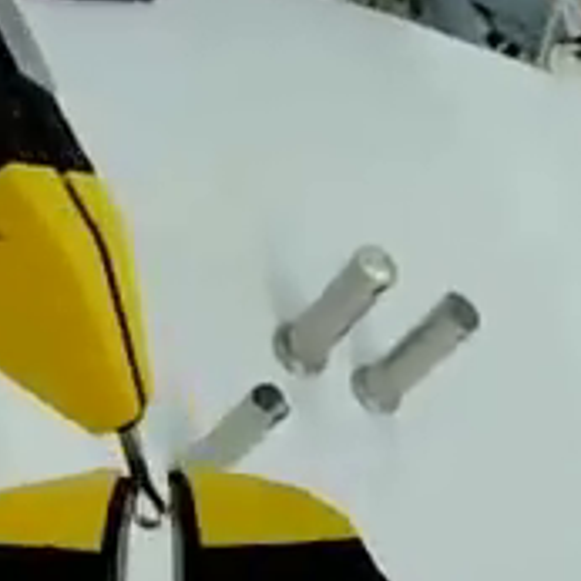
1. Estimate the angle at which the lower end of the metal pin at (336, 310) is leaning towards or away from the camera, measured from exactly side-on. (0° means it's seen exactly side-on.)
away by 39 degrees
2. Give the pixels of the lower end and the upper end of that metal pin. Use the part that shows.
(285, 365) and (385, 254)
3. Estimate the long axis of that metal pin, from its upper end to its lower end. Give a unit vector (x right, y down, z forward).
[-0.48, 0.59, 0.64]
